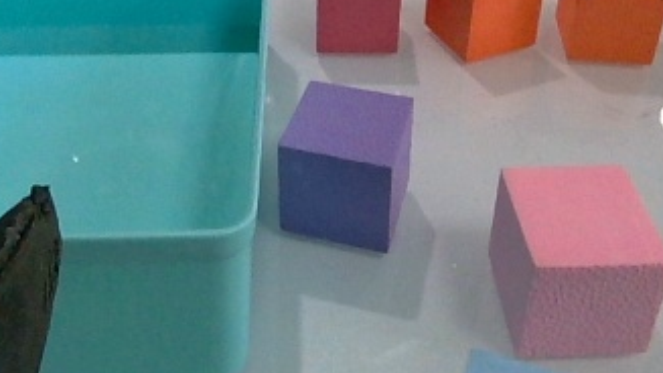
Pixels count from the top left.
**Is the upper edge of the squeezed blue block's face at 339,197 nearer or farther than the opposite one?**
nearer

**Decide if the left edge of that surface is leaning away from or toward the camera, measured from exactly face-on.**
away from the camera

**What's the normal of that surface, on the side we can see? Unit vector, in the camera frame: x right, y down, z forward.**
[-0.25, 0.68, -0.69]

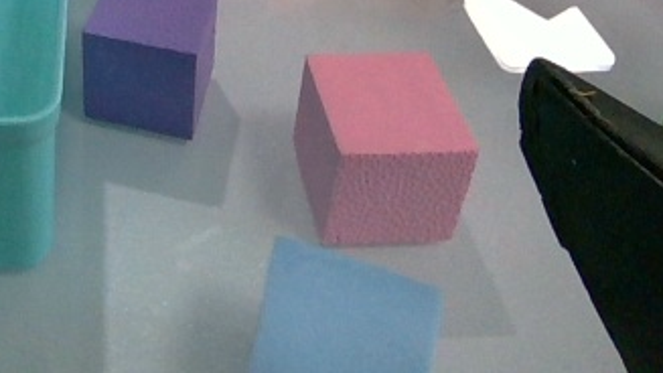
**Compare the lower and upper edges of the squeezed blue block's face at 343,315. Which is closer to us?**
the lower edge

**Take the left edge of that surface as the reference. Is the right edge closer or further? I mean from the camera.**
further

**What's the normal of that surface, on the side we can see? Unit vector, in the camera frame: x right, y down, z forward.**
[0.12, -0.65, -0.75]

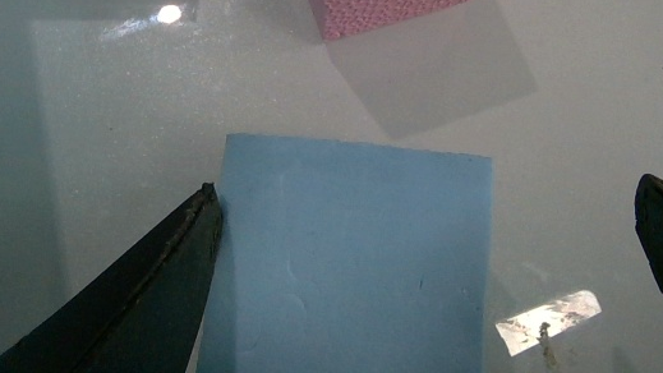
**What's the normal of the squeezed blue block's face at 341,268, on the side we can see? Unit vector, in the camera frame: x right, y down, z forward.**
[-0.02, -0.14, -0.99]

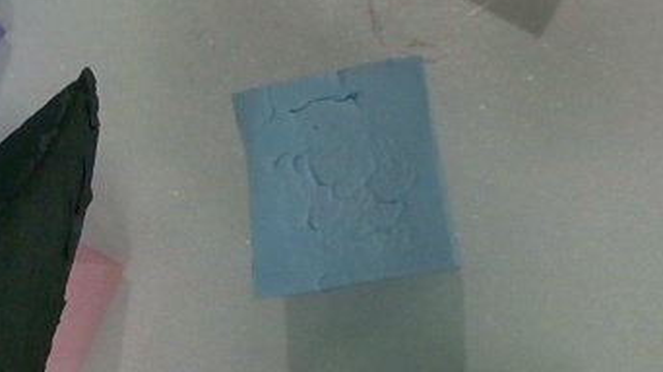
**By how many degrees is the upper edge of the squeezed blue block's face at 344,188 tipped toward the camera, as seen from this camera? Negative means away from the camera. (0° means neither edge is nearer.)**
-8

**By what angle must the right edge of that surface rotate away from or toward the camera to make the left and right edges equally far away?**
turn it away from the camera by 8 degrees

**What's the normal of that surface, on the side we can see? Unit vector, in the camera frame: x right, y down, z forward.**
[-0.14, -0.13, -0.98]

